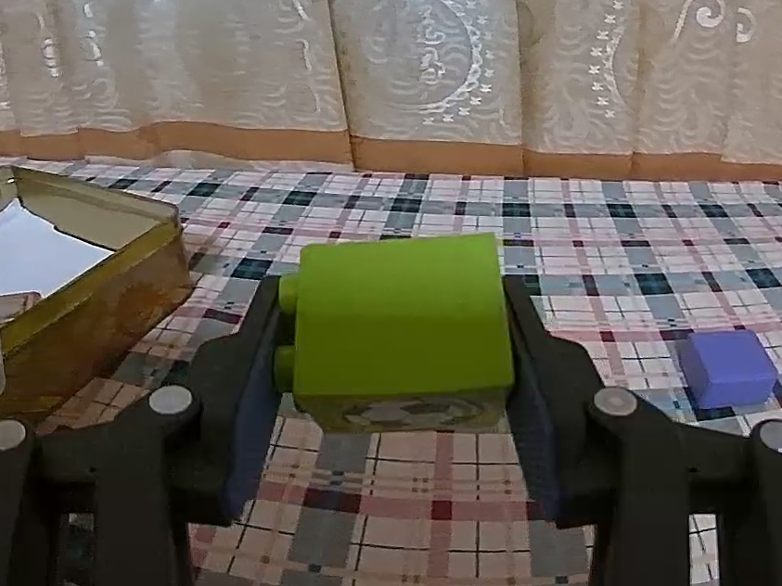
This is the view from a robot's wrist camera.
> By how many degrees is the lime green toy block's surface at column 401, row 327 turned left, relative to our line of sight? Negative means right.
1
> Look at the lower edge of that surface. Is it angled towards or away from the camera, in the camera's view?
towards the camera
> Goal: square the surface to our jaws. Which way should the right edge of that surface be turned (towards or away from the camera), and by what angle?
turn it 2 degrees away from the camera
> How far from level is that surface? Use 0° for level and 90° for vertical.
31 degrees
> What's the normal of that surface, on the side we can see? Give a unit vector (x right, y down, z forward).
(-0.03, -0.43, -0.90)
